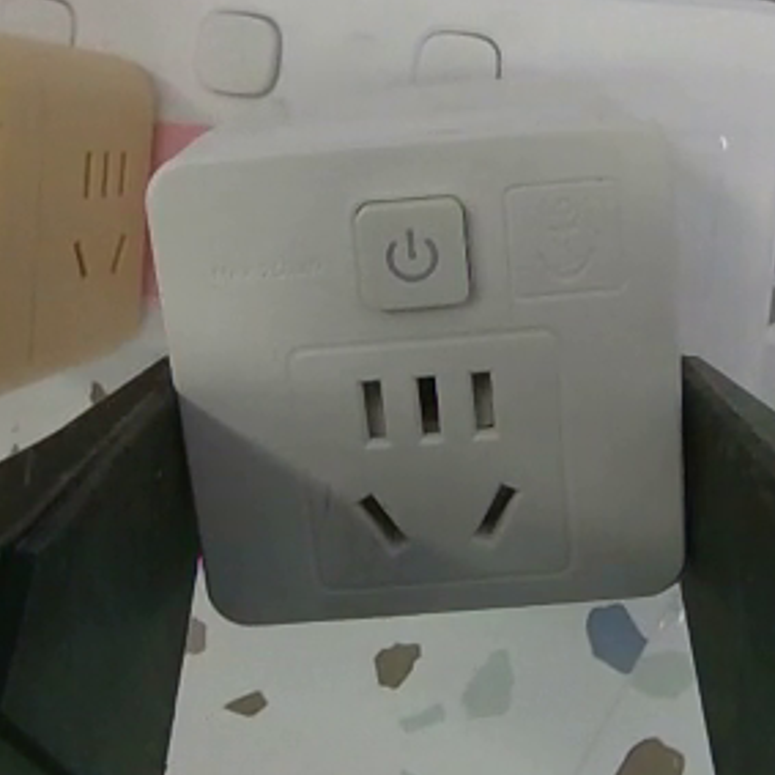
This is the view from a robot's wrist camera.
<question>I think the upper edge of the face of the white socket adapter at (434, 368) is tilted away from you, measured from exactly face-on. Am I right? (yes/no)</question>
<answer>No</answer>
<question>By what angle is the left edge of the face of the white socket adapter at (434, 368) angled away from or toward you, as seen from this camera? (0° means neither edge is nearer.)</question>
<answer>1 degree away from me</answer>
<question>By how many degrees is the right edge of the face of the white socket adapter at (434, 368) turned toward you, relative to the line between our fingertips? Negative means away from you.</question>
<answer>0</answer>
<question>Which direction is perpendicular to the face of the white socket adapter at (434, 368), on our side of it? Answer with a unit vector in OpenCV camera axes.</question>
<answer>x=-0.05, y=0.36, z=-0.93</answer>
